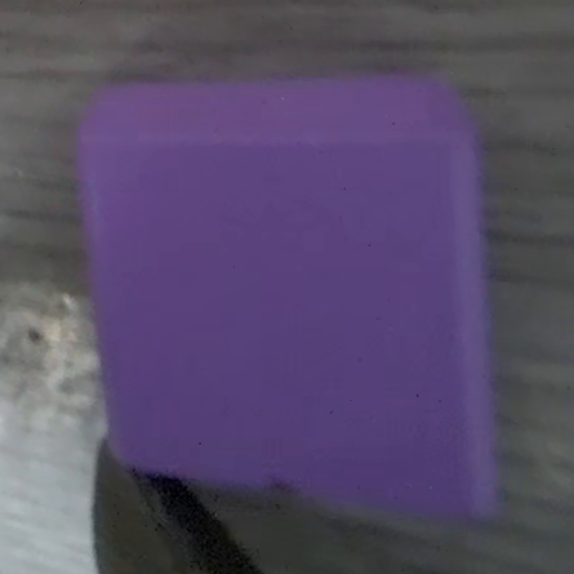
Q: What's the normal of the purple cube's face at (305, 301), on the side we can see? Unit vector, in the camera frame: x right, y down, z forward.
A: (-0.02, 0.45, -0.89)
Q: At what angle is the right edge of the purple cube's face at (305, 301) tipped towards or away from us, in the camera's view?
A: 0 degrees
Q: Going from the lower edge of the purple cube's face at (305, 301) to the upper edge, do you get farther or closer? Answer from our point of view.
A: Closer
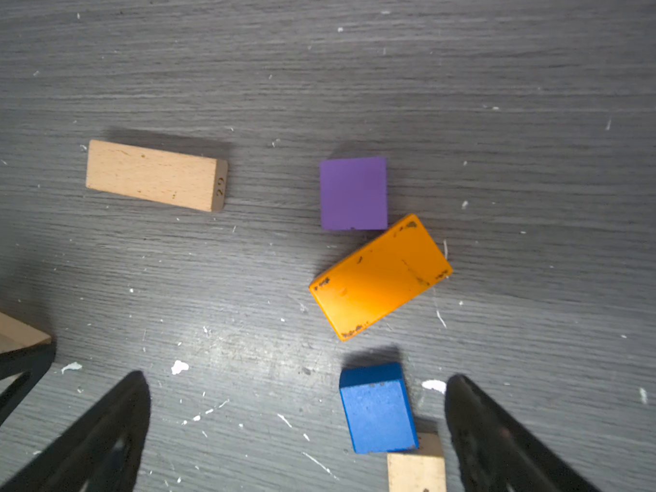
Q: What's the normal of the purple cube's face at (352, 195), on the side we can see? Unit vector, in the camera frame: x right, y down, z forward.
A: (-0.12, 0.15, -0.98)
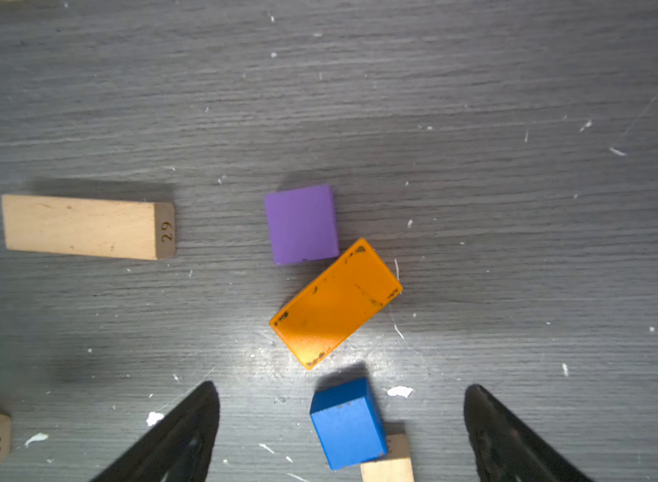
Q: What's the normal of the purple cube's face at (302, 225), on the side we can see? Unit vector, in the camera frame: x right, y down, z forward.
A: (-0.10, 0.10, -0.99)
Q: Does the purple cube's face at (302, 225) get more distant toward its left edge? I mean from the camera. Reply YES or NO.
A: YES
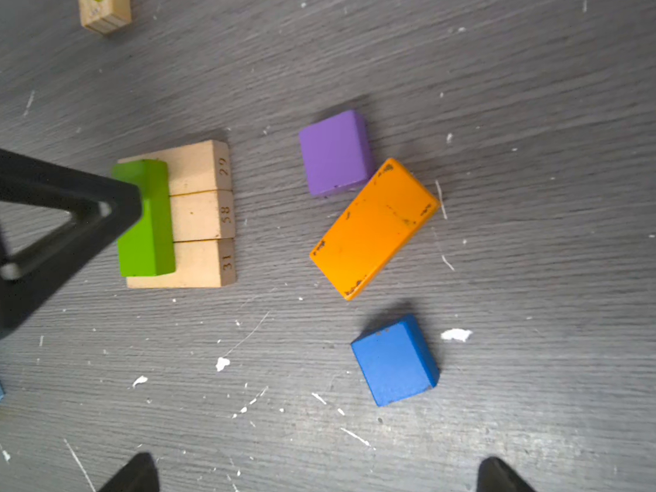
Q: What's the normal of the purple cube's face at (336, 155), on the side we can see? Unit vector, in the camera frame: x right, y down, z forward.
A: (-0.41, 0.06, -0.91)
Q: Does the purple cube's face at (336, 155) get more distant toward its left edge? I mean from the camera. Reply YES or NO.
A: YES
